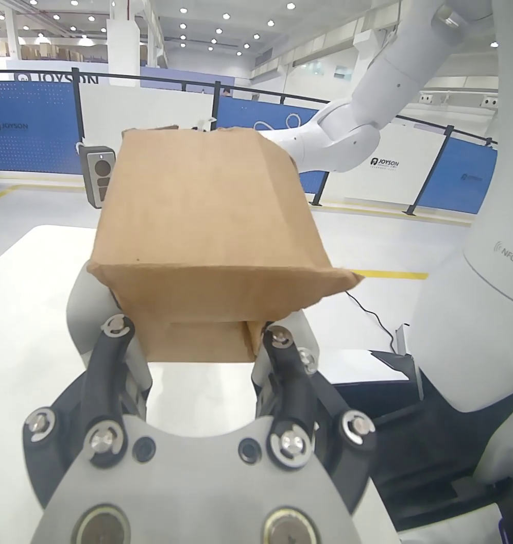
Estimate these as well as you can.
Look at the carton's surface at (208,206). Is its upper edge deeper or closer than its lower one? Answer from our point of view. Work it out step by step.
Normal (right, down, forward): x=0.22, y=-0.54, z=-0.81
Result: Deeper.
